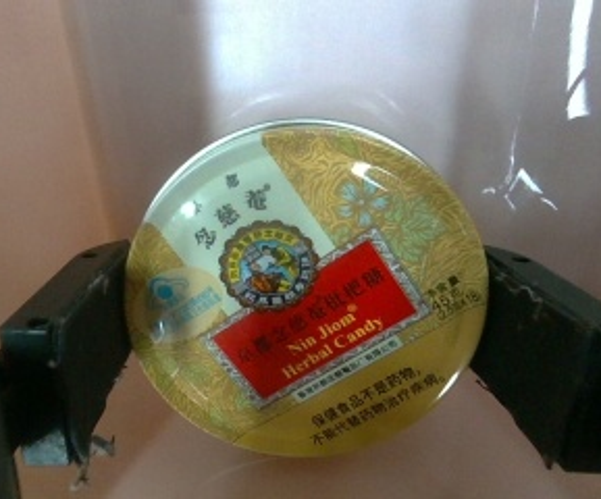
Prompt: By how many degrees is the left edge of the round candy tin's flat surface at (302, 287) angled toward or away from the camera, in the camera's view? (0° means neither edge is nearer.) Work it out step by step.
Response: Normal (right, down, forward): [0.06, 0.26, -0.96]
Result: Toward by 4°

